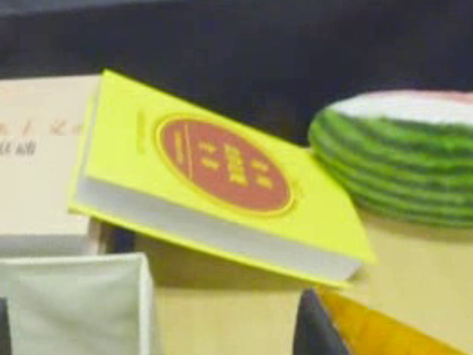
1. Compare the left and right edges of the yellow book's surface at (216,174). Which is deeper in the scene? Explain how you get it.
Normal (right, down, forward): (0.53, -0.69, -0.49)
Result: right
